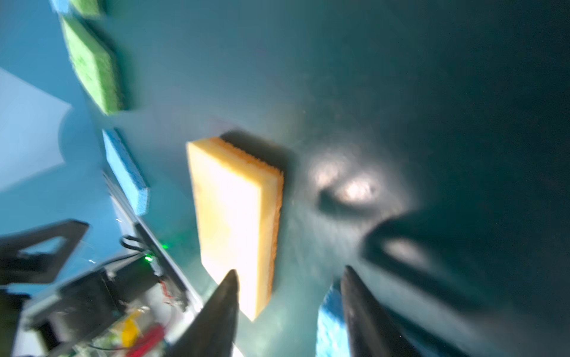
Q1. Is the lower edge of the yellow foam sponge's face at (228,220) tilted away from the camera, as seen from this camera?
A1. Yes.

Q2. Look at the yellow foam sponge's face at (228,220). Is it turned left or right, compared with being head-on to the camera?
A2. Left.

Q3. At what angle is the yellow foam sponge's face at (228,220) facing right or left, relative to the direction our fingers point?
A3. Left by 38°.

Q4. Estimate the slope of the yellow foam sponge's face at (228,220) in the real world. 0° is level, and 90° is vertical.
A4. 1°.

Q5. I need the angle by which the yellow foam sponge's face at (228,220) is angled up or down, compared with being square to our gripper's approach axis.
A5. Up by 4°.

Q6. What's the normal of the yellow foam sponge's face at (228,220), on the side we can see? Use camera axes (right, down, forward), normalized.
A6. x=-0.61, y=0.36, z=-0.71

